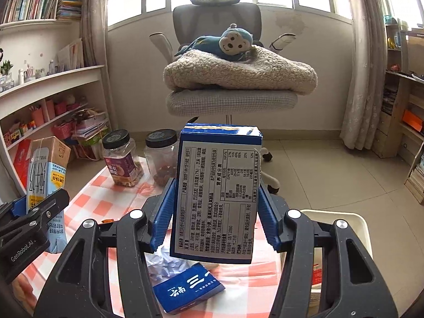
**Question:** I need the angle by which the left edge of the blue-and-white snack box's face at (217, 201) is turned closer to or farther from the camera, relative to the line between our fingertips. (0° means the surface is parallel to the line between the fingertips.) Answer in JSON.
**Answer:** {"direction": "farther", "degrees": 6}

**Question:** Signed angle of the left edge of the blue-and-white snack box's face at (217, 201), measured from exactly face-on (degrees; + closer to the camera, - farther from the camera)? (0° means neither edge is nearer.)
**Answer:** -6

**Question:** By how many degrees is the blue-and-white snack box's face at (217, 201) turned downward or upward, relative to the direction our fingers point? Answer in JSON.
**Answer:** {"direction": "up", "degrees": 29}

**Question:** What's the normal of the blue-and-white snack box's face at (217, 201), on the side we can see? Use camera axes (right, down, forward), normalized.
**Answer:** x=-0.13, y=-0.14, z=-0.98

